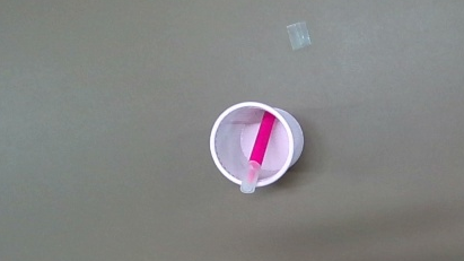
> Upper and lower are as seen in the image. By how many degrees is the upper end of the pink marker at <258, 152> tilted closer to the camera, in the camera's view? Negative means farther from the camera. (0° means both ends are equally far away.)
-44
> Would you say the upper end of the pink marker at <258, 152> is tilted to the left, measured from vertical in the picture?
No.
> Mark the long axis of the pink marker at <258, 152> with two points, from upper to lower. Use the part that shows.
<270, 112> and <246, 193>
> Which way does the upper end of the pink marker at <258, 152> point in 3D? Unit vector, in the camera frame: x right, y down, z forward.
[0.25, -0.66, 0.71]
